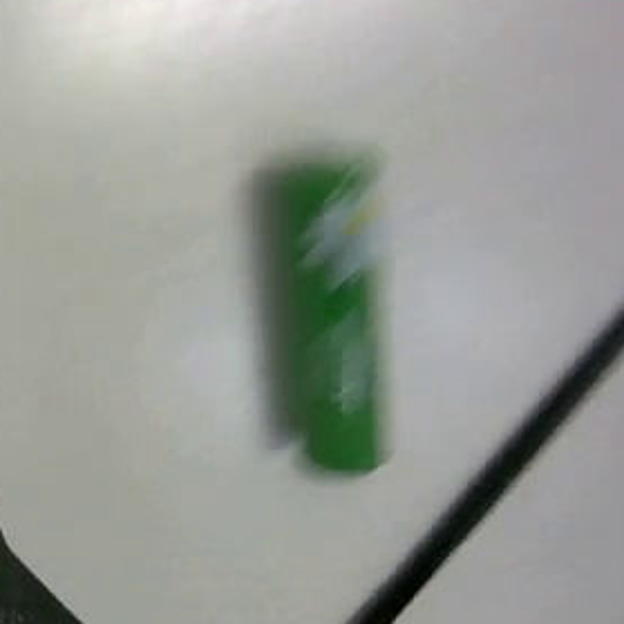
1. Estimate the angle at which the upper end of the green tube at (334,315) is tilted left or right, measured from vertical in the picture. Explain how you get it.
Ends: upper (326,157); lower (342,471)
Result: Left by 3°.
